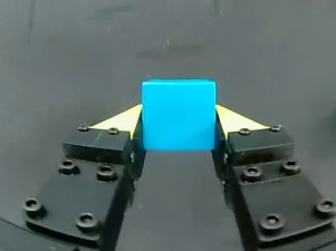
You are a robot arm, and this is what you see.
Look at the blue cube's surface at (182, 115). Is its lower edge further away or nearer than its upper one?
Further away
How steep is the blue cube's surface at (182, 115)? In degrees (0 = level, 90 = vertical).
5°
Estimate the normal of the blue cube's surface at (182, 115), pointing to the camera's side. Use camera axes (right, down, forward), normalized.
[-0.03, 0.26, -0.97]
